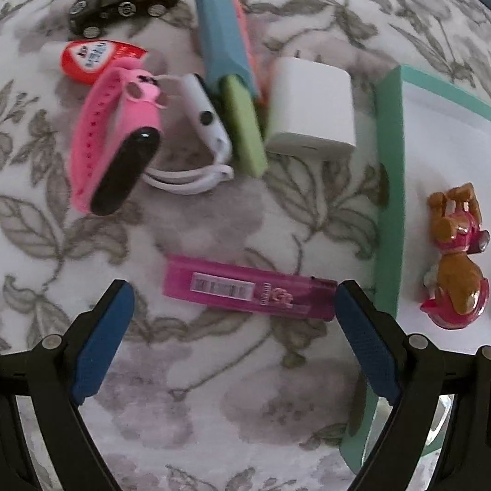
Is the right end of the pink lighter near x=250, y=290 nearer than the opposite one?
no
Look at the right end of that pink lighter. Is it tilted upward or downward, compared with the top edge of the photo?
down
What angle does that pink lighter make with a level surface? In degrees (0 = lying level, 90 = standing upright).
1°
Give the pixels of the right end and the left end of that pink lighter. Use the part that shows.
x=336, y=303 and x=164, y=273
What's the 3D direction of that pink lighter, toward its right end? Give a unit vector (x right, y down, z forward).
x=0.97, y=0.20, z=0.11
